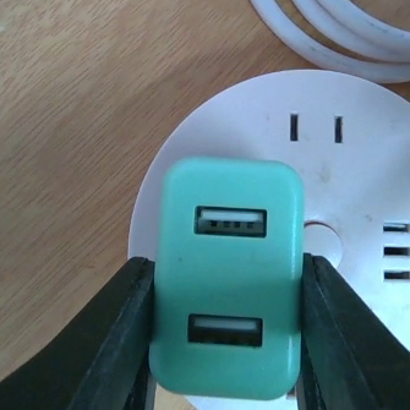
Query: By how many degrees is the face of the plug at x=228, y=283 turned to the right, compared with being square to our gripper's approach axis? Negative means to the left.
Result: -1
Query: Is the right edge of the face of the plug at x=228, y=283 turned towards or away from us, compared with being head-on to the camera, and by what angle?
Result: towards us by 1°
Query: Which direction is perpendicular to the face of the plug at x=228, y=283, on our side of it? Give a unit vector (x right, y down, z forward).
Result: [-0.06, 0.00, -1.00]
